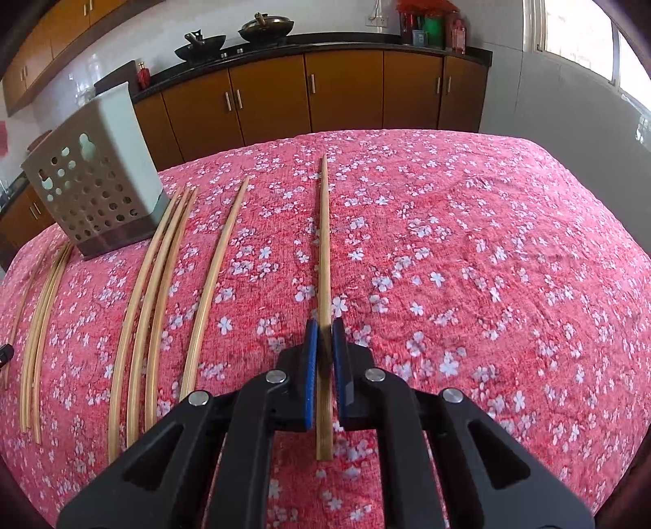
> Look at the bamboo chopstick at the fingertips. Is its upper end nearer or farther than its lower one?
Farther.
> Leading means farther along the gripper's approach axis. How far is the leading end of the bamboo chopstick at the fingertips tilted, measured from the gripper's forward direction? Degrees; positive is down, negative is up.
-35
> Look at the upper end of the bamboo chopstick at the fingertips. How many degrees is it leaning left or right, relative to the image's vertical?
0°.
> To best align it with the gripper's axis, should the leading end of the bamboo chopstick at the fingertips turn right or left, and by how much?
0°.
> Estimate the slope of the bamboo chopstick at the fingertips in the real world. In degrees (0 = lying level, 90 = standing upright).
0°.
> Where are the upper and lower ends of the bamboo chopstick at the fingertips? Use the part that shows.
<324, 155> and <324, 460>
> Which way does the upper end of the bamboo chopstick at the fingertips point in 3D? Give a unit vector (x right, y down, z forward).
[0.00, -0.76, 0.65]
